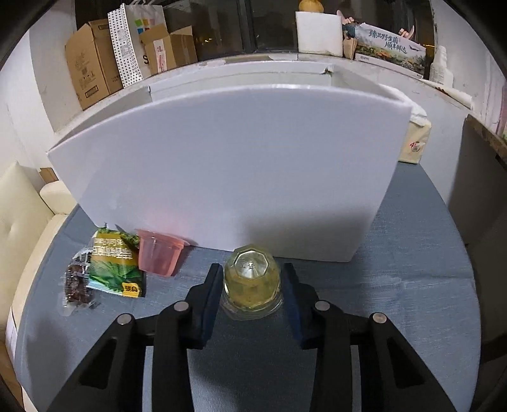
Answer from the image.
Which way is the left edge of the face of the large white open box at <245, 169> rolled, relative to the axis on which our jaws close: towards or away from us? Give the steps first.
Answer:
Normal (right, down, forward): [-0.18, 0.73, -0.66]
Line between the fingertips: [1.00, 0.00, 0.02]
Result: away from us
